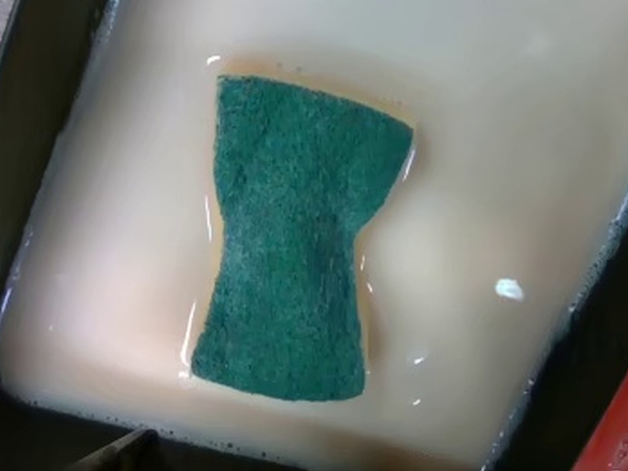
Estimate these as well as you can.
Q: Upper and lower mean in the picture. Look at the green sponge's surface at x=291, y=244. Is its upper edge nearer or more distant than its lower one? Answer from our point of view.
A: Nearer
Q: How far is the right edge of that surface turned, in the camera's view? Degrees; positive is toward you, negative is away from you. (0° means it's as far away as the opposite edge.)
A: 2
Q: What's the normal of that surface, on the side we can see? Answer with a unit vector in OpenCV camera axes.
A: x=0.00, y=0.26, z=-0.97
